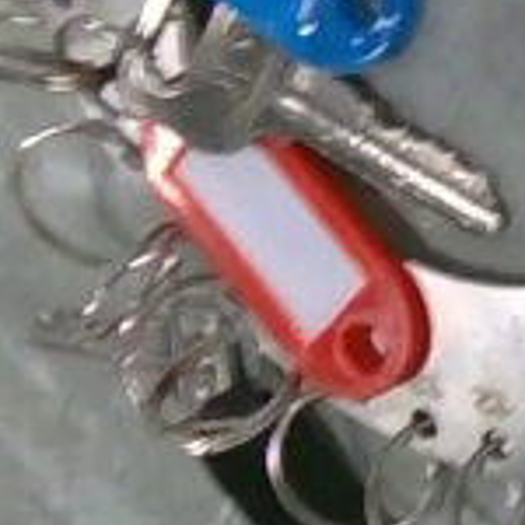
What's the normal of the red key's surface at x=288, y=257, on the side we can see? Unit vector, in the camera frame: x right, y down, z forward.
x=-0.63, y=0.24, z=-0.74
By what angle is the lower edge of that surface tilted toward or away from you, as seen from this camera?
Away from me by 17 degrees.
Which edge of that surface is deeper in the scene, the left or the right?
The left edge.
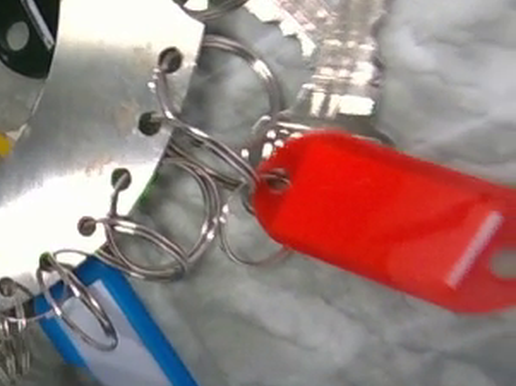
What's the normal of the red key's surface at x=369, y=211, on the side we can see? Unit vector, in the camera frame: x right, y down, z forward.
x=-0.13, y=0.10, z=-0.99
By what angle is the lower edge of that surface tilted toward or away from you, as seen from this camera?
Away from me by 7 degrees.
